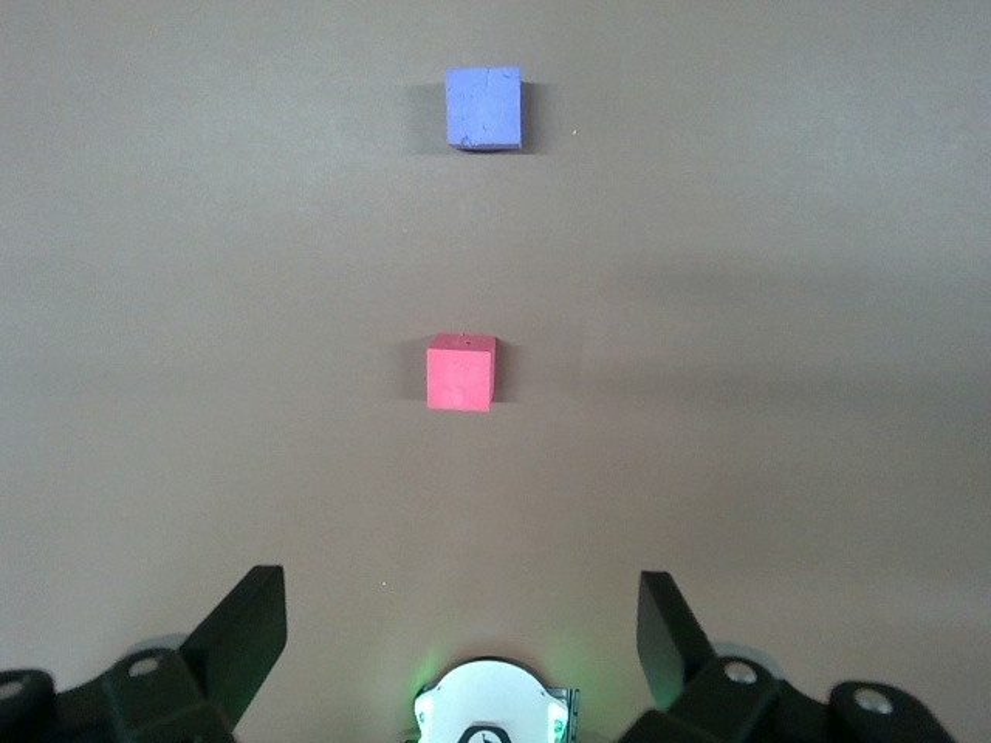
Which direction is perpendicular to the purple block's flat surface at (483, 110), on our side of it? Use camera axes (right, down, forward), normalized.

[-0.01, 0.31, -0.95]

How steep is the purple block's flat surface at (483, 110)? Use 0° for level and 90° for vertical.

3 deg

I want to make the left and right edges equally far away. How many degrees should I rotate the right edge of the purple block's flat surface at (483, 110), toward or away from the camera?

turn it 2 deg away from the camera

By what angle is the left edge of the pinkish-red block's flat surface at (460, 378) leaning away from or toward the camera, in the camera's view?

8 deg away

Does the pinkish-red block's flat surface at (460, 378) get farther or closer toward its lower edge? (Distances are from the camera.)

farther

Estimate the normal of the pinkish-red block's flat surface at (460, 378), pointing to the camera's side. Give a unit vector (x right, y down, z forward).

[-0.08, 0.28, -0.96]

